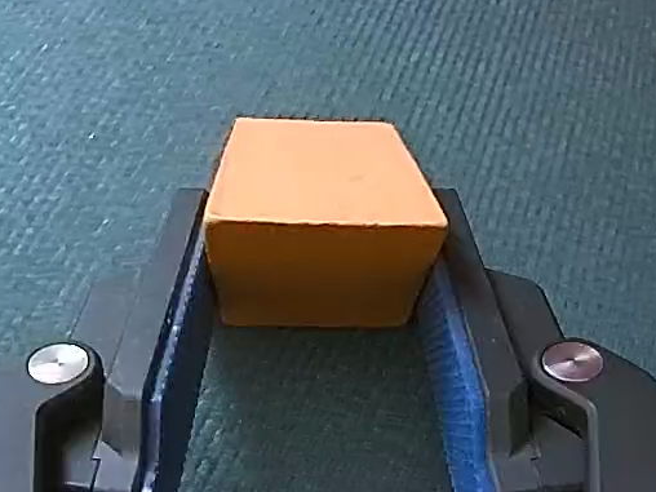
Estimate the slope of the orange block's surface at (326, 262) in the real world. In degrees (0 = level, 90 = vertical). 80 degrees
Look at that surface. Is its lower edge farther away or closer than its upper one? farther away
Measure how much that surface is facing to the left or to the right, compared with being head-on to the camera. 4 degrees left
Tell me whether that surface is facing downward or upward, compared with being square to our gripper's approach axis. down
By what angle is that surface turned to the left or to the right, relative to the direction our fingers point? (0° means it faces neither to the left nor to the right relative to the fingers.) 3 degrees left
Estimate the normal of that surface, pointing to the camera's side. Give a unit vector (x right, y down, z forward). x=-0.03, y=0.83, z=-0.55
